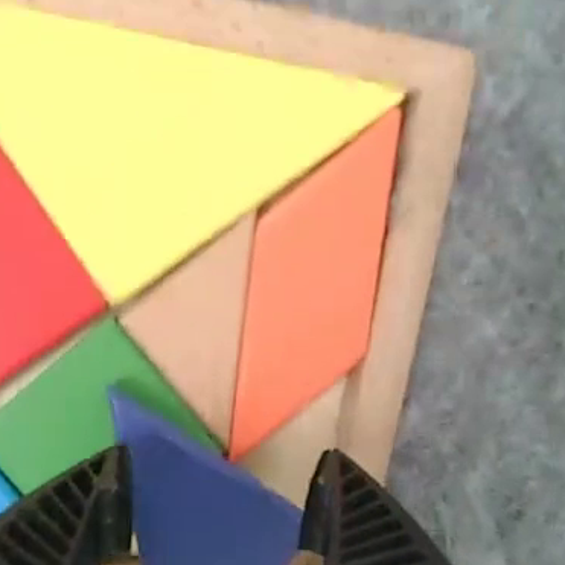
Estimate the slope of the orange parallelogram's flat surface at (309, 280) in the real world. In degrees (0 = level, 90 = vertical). 3 degrees
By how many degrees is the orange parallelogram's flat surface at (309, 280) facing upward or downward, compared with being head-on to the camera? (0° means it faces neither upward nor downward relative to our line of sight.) Up by 2 degrees
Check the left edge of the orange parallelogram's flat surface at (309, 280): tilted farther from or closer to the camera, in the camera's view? Closer
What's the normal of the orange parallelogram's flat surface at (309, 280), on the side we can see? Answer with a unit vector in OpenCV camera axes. [0.23, -0.03, -0.97]
